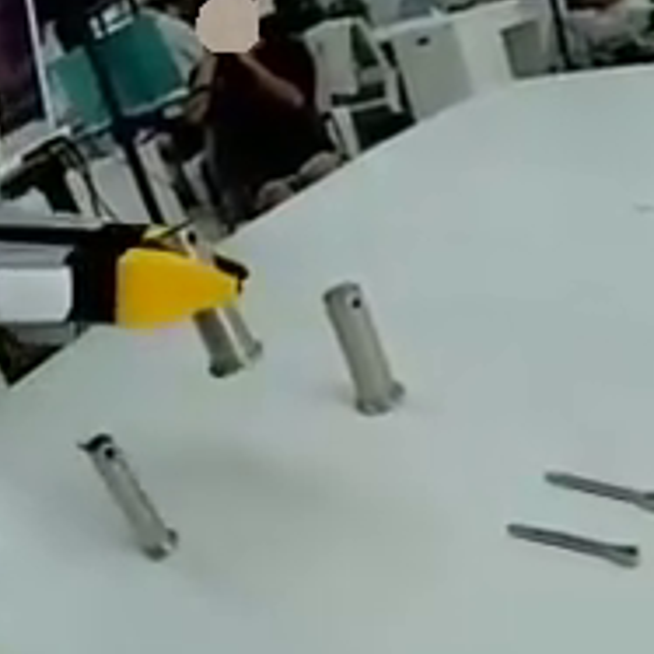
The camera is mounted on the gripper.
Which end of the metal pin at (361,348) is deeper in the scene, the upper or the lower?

the lower end

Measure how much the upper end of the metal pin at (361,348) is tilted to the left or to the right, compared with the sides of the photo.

to the left by 20 degrees

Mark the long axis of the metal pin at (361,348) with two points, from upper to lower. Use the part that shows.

(339,285) and (384,411)

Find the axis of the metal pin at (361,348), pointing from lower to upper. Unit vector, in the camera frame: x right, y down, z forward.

(-0.32, -0.87, -0.38)

